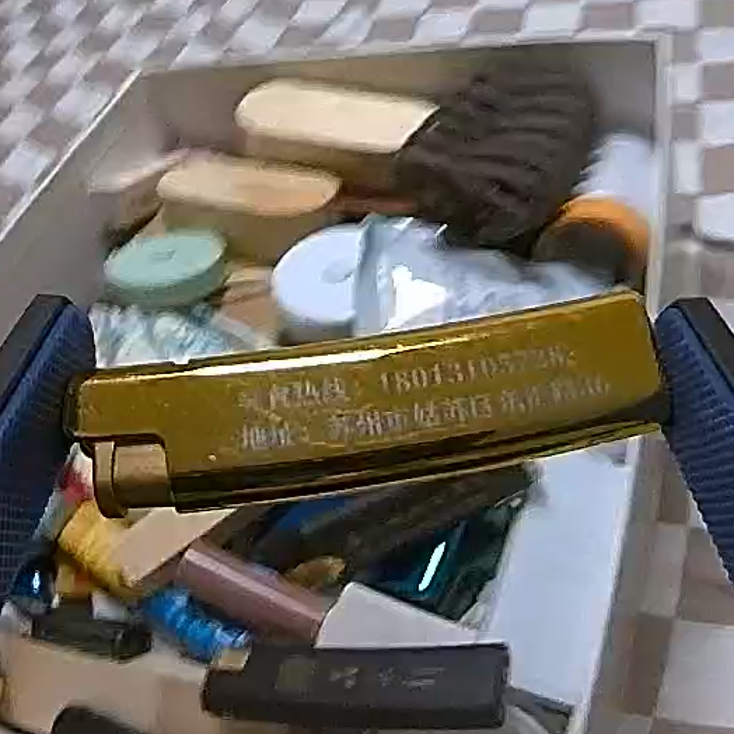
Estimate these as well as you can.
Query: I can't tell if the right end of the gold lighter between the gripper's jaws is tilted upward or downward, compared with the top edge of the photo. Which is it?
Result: up
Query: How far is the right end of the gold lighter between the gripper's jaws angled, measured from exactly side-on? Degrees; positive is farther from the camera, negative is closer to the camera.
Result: 3
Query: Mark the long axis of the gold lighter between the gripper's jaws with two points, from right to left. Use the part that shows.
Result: (657, 352) and (71, 456)
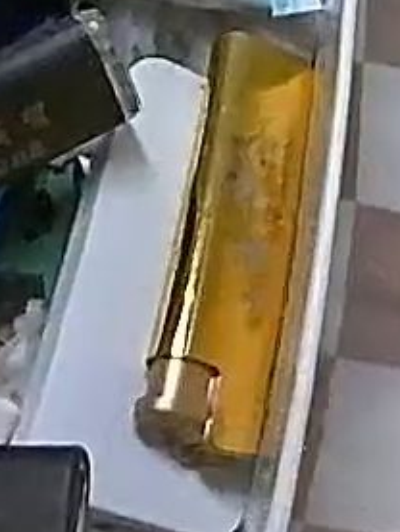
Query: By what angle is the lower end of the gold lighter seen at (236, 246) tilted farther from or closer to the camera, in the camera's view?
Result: closer by 28 degrees
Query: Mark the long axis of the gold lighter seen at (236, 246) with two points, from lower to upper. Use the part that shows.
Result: (201, 455) and (264, 34)
